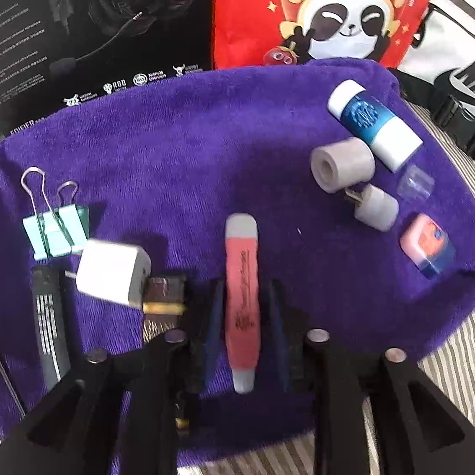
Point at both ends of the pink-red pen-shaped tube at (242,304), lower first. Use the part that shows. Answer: (243,394) and (241,213)
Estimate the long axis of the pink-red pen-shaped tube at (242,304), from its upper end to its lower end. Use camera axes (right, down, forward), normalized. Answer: x=0.01, y=0.94, z=-0.34
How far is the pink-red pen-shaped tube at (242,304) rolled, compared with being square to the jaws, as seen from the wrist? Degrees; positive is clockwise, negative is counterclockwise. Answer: -1
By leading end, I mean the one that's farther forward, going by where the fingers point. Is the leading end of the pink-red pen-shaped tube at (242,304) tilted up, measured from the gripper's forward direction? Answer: yep
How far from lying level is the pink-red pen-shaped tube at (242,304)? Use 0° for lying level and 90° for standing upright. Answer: 2 degrees
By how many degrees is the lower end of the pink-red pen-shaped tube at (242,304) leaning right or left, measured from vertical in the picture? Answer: 1 degree right
